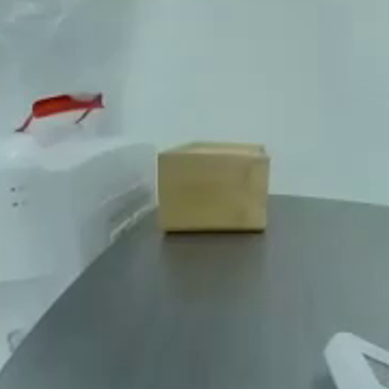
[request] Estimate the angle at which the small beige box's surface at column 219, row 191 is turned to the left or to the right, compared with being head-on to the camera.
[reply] left by 3°
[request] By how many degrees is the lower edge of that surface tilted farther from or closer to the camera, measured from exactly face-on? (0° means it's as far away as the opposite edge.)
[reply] farther by 9°
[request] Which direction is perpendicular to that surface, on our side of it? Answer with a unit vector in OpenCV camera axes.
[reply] (-0.12, 0.17, -0.98)
